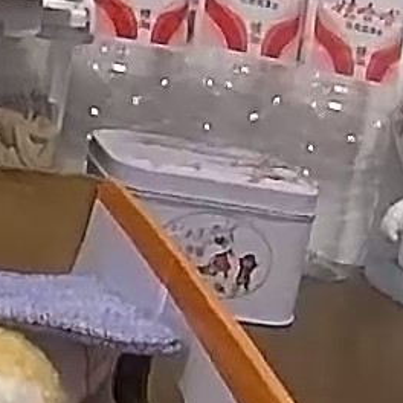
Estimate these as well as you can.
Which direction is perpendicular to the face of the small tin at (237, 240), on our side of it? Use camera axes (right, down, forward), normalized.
[0.32, 0.24, -0.92]
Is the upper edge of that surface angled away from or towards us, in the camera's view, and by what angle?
17 degrees towards.
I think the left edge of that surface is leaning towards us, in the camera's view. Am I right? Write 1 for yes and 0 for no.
1
